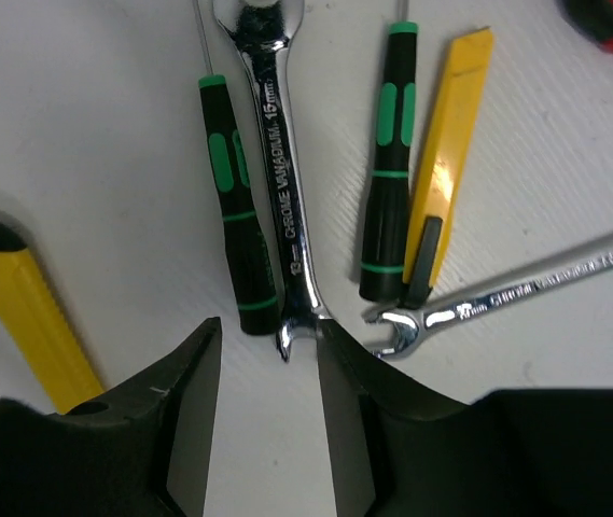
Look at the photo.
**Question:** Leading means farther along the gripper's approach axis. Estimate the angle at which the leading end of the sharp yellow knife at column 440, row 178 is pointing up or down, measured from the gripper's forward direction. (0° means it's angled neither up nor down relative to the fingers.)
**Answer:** 59° up

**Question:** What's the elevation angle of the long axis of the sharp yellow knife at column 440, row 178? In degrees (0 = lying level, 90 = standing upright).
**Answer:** 1°

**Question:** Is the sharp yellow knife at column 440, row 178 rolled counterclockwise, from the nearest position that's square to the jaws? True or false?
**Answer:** False

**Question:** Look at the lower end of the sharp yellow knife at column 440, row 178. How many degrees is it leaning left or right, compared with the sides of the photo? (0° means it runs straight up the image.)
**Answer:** 13° left

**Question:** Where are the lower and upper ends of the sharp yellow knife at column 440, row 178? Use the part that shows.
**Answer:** column 411, row 307 and column 474, row 28

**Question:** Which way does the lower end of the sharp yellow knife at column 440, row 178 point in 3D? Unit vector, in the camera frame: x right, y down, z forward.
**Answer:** (-0.14, 0.95, 0.27)

